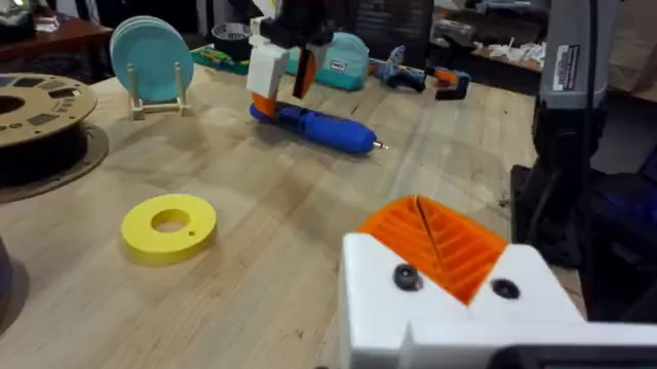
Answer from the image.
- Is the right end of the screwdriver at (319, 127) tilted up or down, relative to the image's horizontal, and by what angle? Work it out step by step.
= Ends: right (387, 149); left (250, 105)
Result: down by 18°
